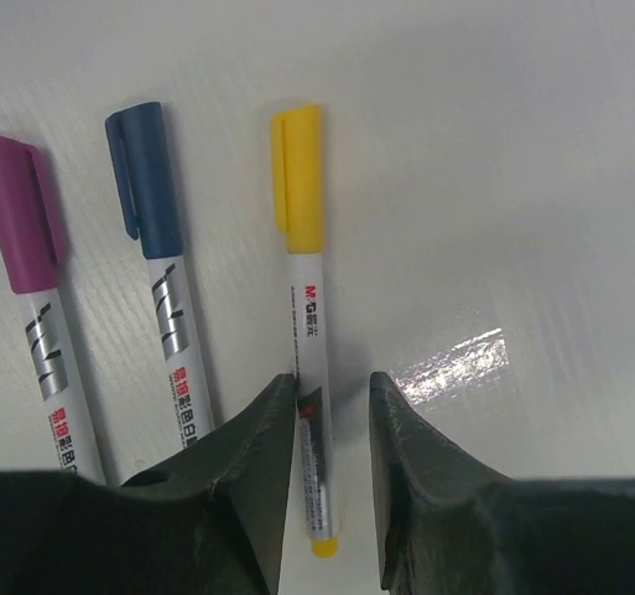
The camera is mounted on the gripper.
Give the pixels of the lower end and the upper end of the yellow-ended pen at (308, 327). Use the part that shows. (324, 556) and (294, 106)
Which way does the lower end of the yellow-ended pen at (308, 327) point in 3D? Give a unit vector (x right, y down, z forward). (0.06, 0.98, 0.19)
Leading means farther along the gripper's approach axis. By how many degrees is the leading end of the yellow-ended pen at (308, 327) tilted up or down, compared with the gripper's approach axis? up by 54 degrees
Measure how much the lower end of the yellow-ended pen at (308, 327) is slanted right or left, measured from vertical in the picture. right by 4 degrees
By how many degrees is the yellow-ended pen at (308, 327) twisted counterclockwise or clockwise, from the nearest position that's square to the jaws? counterclockwise by 4 degrees
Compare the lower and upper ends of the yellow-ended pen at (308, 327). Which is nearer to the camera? the upper end
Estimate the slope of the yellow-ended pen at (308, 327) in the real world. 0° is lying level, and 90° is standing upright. 1 degree
